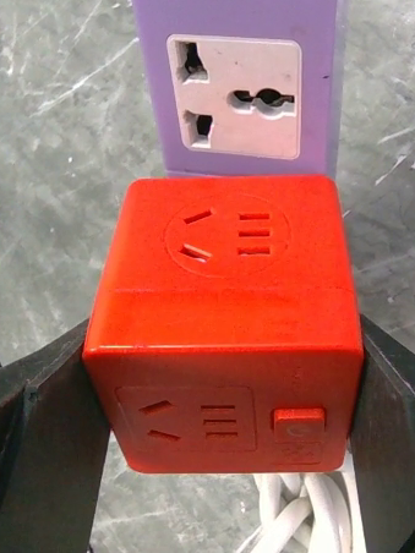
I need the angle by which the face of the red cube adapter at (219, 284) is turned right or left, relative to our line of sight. left by 6°
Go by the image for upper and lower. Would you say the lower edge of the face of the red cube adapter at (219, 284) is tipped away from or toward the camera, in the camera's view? toward
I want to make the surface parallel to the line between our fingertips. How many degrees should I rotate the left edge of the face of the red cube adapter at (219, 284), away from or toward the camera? turn it toward the camera by 1°
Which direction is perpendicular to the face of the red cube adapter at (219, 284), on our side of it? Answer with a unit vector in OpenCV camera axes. (-0.09, -0.67, -0.73)
